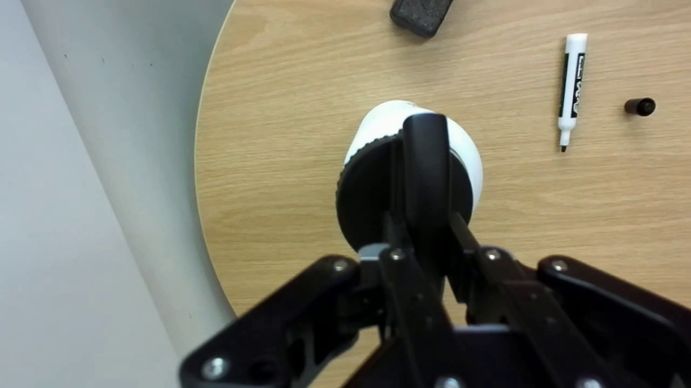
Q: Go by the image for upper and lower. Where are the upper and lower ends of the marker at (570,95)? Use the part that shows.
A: (578,33) and (563,152)
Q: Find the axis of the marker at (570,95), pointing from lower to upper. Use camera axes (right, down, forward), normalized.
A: x=-0.03, y=-0.96, z=-0.28
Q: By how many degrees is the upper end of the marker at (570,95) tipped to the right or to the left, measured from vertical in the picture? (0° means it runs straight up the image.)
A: 7° right
